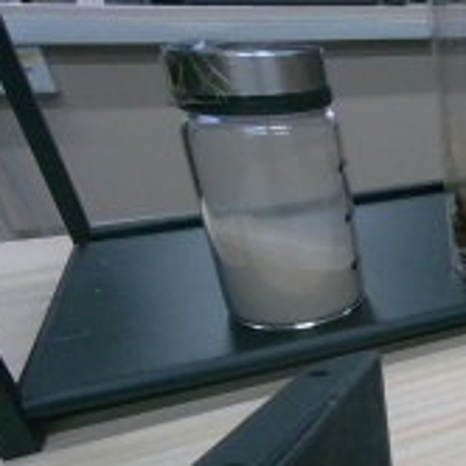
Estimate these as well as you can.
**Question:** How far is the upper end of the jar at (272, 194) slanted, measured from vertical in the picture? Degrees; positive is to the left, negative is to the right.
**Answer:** 12

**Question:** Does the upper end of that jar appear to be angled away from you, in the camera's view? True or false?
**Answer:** false

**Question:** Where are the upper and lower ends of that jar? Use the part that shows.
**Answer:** (241, 43) and (300, 328)

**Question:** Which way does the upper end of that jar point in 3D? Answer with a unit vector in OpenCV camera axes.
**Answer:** (-0.17, -0.95, -0.26)

